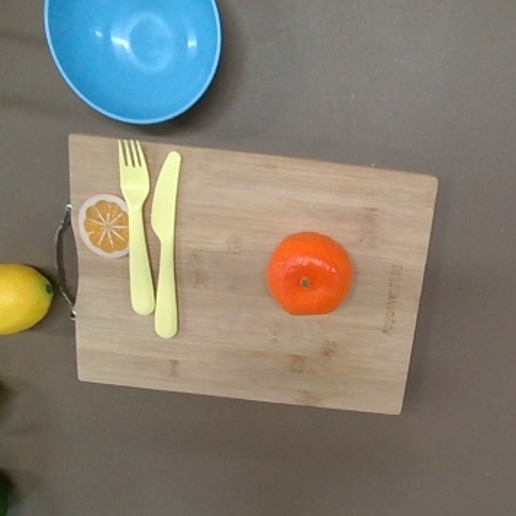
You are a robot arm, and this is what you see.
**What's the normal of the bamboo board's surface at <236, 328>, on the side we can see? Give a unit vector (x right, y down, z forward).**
(-0.15, 0.19, -0.97)

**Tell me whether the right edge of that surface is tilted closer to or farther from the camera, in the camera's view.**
closer to the camera

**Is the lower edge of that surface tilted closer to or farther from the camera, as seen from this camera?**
farther from the camera

